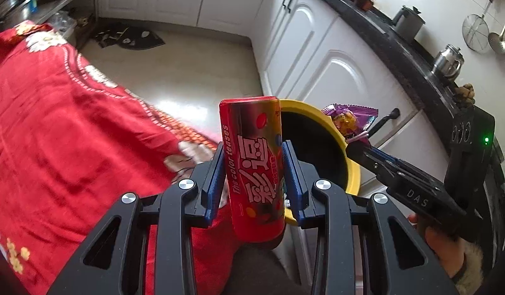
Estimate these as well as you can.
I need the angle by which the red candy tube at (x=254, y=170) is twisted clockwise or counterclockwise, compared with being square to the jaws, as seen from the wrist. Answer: CCW by 6°
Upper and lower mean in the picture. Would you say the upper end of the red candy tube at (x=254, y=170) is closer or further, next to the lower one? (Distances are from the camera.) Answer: Closer
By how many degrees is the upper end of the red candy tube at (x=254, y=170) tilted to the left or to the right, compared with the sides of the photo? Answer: Left by 5°
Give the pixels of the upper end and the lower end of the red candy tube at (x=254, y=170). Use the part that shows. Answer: (x=247, y=97) and (x=261, y=242)
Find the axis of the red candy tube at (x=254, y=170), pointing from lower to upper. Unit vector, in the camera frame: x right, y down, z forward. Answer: [-0.09, -0.96, -0.27]
